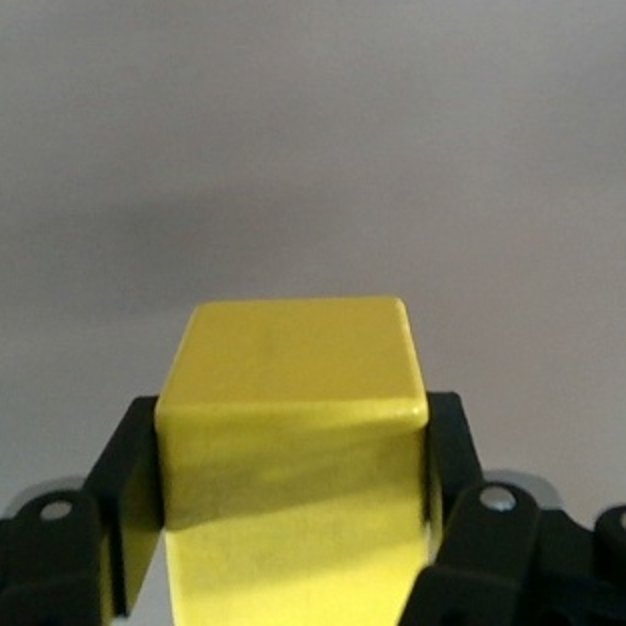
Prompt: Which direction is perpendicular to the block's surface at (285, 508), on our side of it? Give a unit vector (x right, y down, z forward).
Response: x=-0.06, y=0.35, z=-0.94

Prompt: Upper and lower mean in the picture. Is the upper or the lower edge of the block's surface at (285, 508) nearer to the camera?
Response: the upper edge

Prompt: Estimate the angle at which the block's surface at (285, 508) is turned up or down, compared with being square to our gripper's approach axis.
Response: down by 2°

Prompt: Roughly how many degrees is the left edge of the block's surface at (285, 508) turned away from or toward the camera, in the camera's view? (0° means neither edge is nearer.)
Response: away from the camera by 6°

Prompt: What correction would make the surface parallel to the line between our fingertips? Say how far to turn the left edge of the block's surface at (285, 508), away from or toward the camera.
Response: turn it toward the camera by 2°

